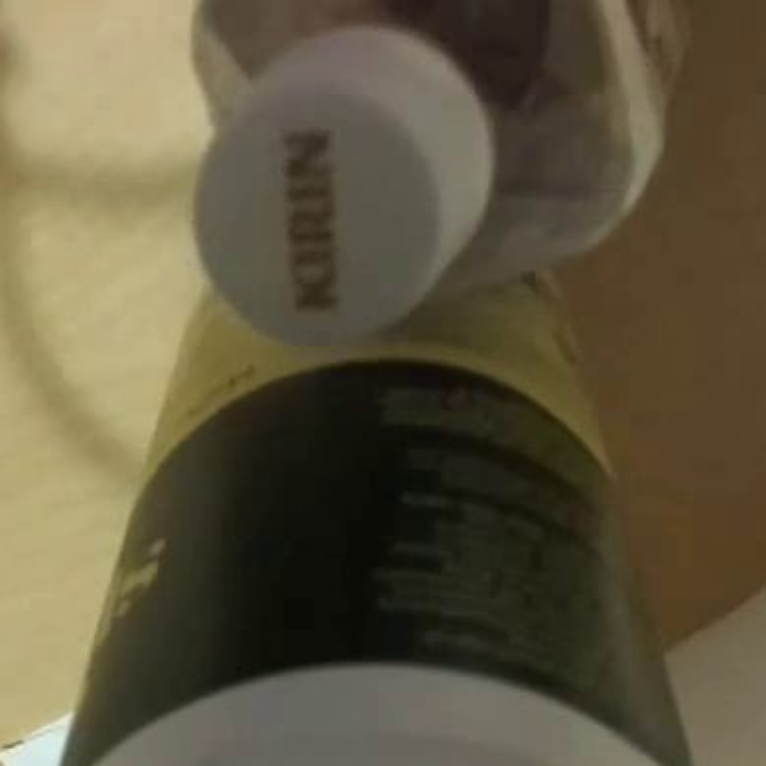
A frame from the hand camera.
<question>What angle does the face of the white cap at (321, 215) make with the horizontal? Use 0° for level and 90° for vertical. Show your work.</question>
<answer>Normal (right, down, forward): (-0.14, 0.46, -0.88)
Up: (-0.20, 0.39, -0.90)
Result: 5°.</answer>
